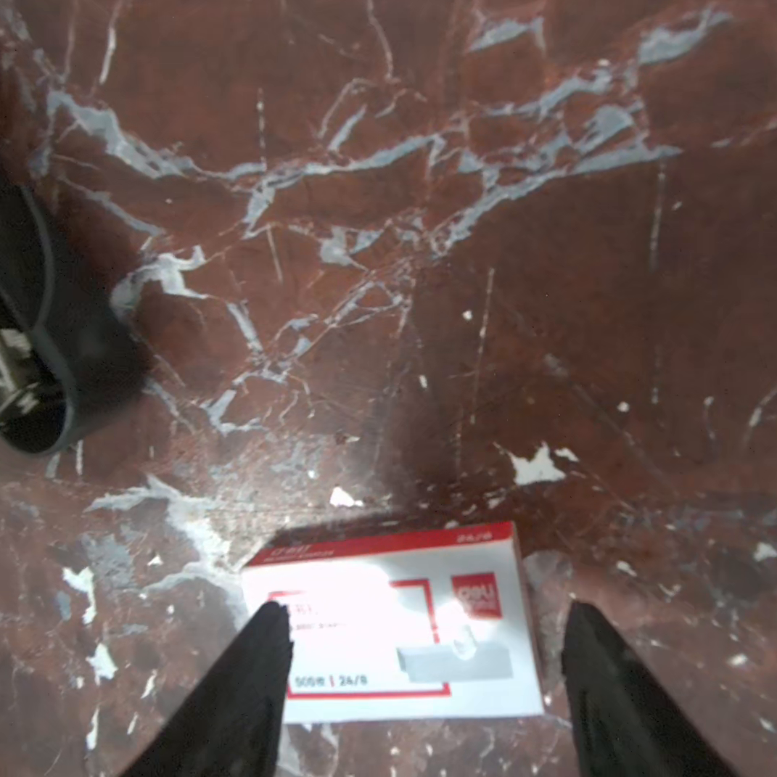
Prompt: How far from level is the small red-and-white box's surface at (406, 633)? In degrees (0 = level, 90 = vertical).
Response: 2 degrees.

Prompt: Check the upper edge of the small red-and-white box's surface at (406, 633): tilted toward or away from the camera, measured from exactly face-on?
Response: Toward the camera.

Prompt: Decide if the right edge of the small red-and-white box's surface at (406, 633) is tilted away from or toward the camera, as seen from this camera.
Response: Toward the camera.

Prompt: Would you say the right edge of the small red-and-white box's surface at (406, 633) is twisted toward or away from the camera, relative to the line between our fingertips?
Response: Toward the camera.

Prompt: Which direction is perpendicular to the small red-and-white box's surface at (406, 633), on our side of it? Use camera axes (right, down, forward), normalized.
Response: (-0.26, 0.21, -0.94)

